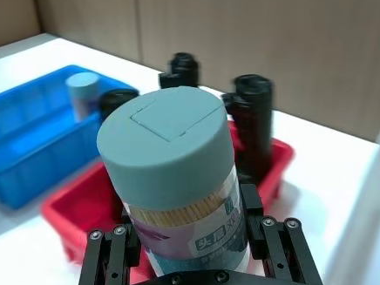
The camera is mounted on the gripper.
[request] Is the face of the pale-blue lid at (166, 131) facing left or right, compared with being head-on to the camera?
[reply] Left
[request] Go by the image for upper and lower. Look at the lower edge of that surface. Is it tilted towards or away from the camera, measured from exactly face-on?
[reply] Towards
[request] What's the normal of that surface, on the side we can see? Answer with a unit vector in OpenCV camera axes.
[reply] [-0.14, -0.74, -0.65]
